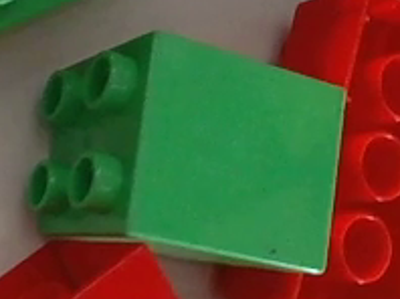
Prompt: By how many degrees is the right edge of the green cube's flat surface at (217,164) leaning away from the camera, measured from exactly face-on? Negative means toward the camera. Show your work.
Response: Normal (right, down, forward): [0.58, -0.10, -0.81]
Result: 37

